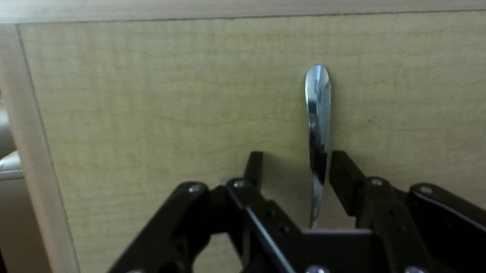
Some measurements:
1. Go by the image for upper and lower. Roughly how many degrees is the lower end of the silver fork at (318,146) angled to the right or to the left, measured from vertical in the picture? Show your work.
Ends: lower (317,228); upper (320,64)
Result: 1° left.
